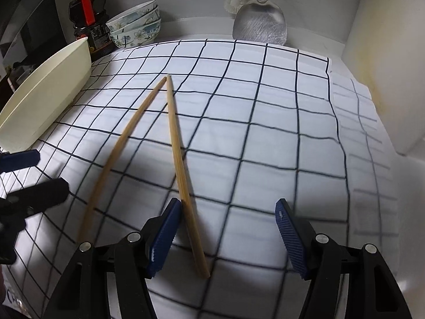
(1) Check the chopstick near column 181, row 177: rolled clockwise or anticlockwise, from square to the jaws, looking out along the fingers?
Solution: Anticlockwise.
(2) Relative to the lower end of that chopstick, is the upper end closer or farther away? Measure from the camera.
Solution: Farther away.
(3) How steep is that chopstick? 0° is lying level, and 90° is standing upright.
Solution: 0 deg.
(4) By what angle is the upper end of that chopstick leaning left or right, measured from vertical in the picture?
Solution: 11 deg left.
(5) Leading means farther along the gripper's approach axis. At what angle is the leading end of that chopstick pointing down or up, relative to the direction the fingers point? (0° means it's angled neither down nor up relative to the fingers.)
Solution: 43 deg up.
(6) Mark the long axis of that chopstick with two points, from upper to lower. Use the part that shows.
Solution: column 168, row 74 and column 206, row 278
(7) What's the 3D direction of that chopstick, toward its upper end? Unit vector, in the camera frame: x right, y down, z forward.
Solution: x=-0.24, y=-0.81, z=0.54
